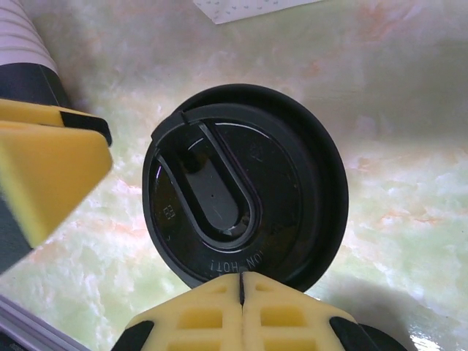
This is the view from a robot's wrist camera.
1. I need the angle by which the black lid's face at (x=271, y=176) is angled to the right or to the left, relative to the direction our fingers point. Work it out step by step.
Normal (right, down, forward): (-0.36, 0.12, -0.93)
Fingers: (0.01, -0.42, 0.91)
Result: 21° left
